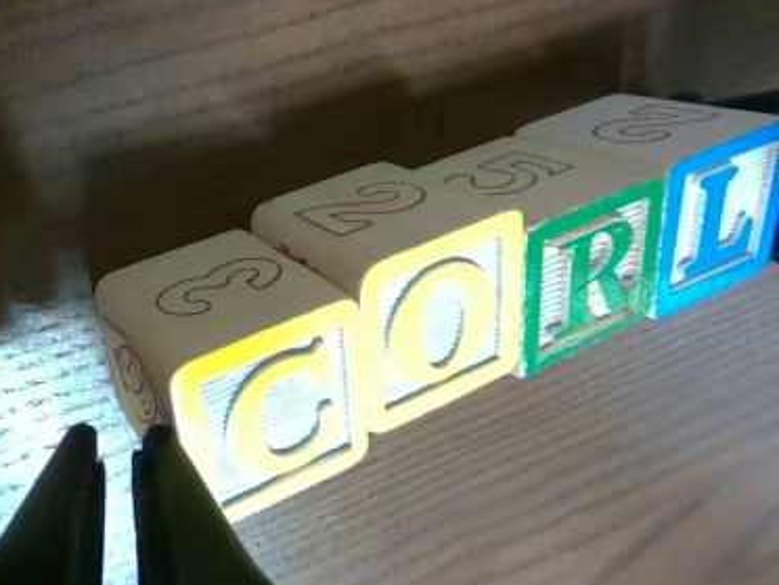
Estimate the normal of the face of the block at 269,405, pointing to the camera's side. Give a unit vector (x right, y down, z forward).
[0.65, 0.34, -0.69]
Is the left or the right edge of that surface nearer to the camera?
Left.
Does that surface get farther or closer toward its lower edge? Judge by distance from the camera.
Farther.
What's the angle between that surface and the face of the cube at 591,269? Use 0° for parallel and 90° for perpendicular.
2°.
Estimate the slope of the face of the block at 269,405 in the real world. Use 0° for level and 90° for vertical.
2°.
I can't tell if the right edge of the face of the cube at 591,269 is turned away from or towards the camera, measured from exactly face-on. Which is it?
Away.
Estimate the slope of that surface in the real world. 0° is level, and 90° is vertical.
1°.
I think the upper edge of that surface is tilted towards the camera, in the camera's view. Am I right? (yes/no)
Yes.
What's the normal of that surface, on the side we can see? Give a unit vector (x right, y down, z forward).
[0.64, 0.36, -0.67]
